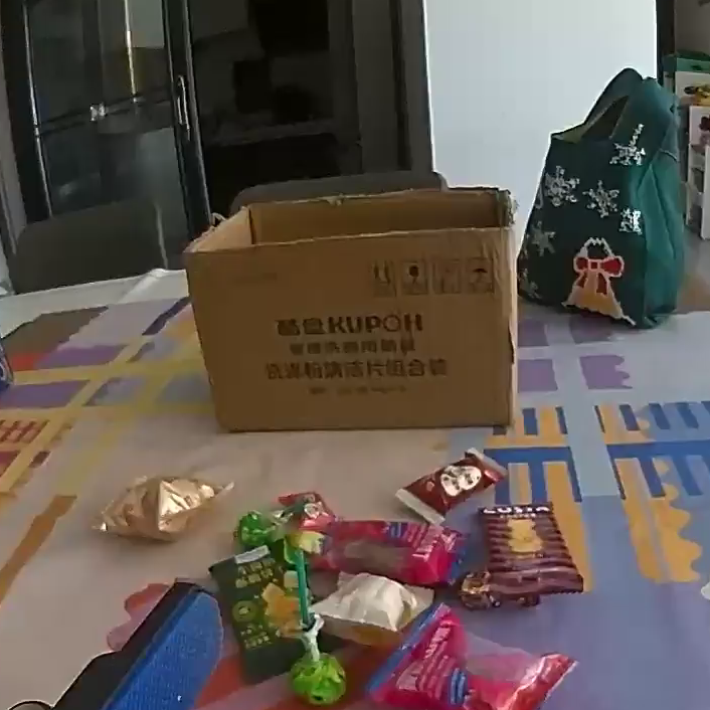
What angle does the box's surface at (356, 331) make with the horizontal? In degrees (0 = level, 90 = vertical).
88 degrees.
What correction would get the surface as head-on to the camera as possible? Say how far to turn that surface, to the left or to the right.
Turn it right by 12 degrees.
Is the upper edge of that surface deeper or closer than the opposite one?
Closer.
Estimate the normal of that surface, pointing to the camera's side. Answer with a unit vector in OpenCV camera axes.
(-0.19, 0.46, -0.87)
